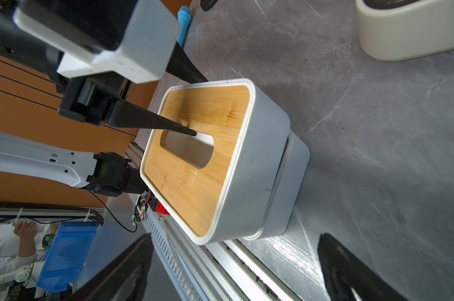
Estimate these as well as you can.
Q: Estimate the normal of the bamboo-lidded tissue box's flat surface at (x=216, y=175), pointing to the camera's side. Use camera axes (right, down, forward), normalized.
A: x=-0.70, y=-0.24, z=-0.68
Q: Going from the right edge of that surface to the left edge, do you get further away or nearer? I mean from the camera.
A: Further away
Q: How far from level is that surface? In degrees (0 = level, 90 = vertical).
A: 3°
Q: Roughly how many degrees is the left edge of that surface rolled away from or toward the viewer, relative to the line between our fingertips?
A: Away by 41°
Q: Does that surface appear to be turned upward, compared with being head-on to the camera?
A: Yes
